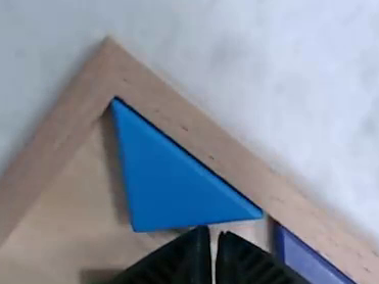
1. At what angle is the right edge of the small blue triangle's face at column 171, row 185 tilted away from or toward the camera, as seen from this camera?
toward by 5°
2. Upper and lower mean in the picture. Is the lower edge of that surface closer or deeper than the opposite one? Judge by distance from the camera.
deeper
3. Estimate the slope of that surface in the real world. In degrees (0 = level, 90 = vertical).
2°
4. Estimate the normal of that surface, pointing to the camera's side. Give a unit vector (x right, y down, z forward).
[-0.05, 0.15, -0.99]
